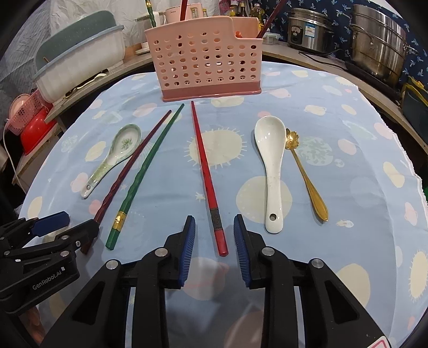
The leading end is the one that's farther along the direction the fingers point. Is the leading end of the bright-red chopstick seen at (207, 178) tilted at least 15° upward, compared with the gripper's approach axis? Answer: Yes
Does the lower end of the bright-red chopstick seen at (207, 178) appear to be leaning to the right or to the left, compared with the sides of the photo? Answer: To the right
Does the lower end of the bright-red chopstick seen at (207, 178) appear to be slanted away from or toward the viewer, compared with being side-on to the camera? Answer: Toward the viewer
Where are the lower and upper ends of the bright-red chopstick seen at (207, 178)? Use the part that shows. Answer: (224, 256) and (191, 101)
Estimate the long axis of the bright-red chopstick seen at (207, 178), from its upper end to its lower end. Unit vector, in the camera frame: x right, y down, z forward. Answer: [0.19, 0.76, -0.62]
